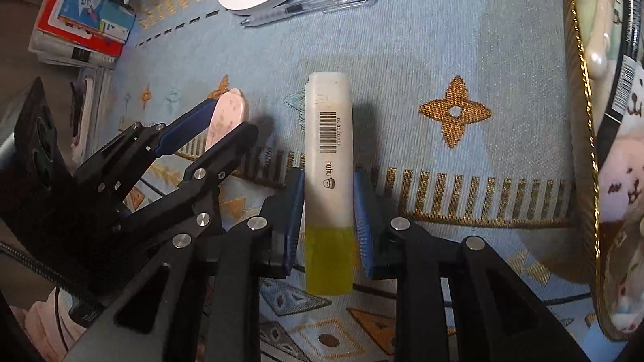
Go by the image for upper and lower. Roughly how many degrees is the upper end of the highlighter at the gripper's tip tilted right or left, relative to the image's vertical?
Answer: 0°
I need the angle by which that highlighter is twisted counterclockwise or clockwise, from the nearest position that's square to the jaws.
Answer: counterclockwise by 1°
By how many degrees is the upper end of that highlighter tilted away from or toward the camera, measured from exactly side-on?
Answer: toward by 1°
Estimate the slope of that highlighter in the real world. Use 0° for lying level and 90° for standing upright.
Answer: 5°
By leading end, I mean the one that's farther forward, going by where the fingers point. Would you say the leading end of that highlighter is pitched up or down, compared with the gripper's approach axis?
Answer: up
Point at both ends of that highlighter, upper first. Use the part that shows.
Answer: (x=328, y=71) and (x=330, y=295)
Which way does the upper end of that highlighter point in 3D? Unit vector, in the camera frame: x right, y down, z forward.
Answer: [0.00, -1.00, 0.00]
